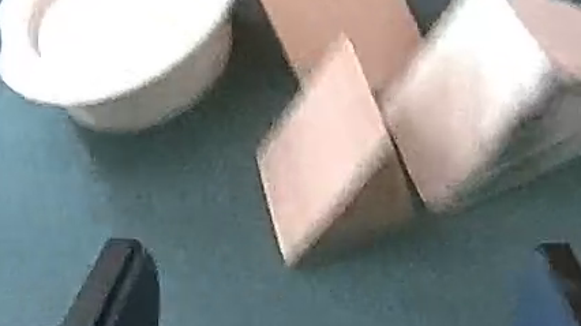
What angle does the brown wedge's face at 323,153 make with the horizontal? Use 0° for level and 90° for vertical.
44 degrees
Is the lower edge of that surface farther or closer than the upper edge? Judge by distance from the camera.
closer
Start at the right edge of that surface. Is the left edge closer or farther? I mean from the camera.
farther
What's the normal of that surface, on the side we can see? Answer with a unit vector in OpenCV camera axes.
x=-0.83, y=-0.15, z=-0.54
